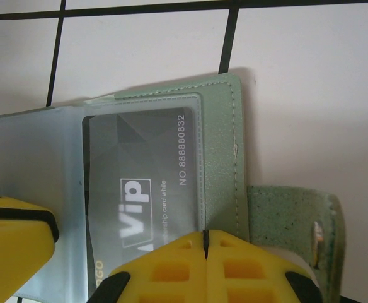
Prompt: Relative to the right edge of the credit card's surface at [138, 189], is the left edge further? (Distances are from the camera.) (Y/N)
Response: Y

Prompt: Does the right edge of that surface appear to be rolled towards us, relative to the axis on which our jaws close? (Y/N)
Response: Y

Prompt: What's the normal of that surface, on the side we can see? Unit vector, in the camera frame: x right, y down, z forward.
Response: x=-0.40, y=-0.02, z=-0.91

